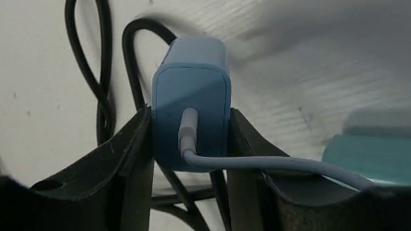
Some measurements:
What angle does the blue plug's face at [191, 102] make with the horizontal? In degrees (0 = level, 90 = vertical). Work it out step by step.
Normal (right, down, forward): (-0.04, 0.39, -0.92)
Up: (-0.58, 0.45, -0.68)
Result: 35 degrees

